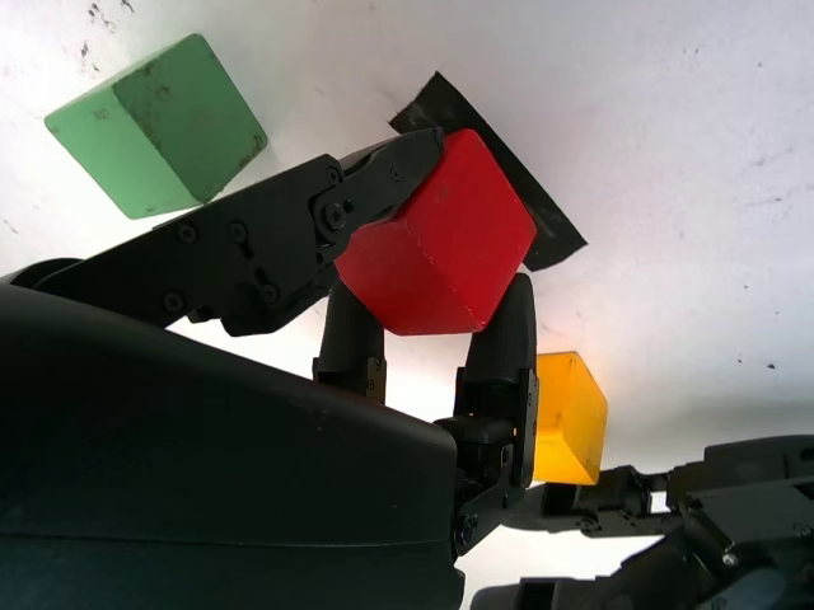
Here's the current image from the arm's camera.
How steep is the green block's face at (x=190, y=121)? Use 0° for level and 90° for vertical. 88°
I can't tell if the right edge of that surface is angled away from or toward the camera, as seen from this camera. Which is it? away
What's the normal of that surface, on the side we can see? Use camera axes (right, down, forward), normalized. [0.85, -0.04, -0.53]
